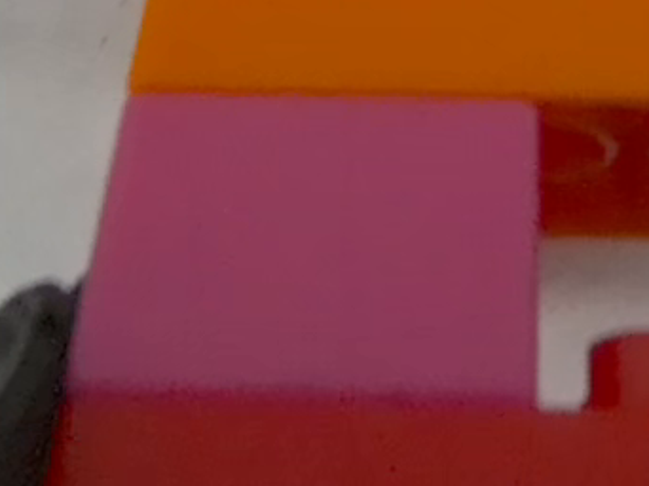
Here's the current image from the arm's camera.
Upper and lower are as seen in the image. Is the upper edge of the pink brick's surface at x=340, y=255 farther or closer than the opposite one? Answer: farther
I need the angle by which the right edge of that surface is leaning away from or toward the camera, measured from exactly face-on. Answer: 7° toward
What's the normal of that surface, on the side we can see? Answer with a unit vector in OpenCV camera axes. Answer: [-0.12, -0.28, -0.95]
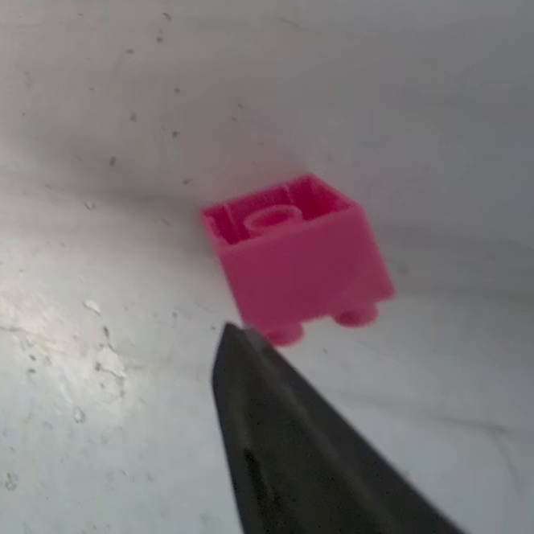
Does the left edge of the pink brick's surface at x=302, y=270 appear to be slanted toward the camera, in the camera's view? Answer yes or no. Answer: yes
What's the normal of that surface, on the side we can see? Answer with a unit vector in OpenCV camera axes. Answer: [0.19, 0.32, -0.93]
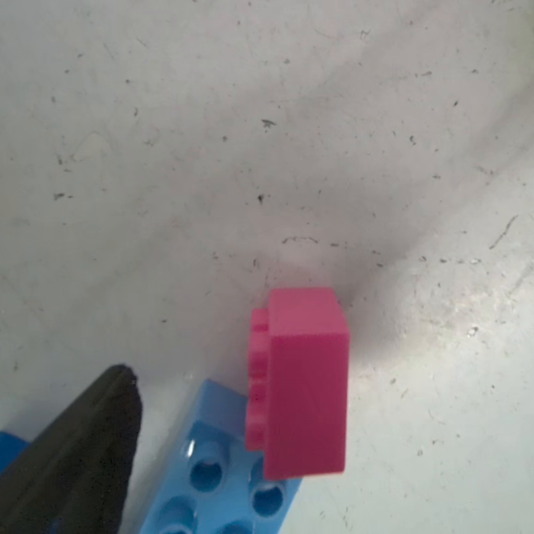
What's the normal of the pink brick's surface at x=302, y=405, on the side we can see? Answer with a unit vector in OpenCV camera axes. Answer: [0.05, 0.27, -0.96]
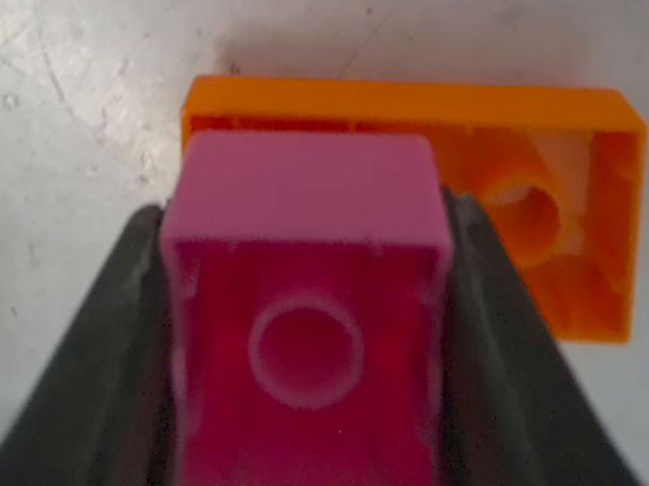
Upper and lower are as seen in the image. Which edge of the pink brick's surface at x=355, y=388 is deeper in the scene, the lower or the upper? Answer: lower
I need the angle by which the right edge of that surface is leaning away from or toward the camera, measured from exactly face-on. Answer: 5° away
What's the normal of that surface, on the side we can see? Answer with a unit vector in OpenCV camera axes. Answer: [0.04, 0.49, -0.87]
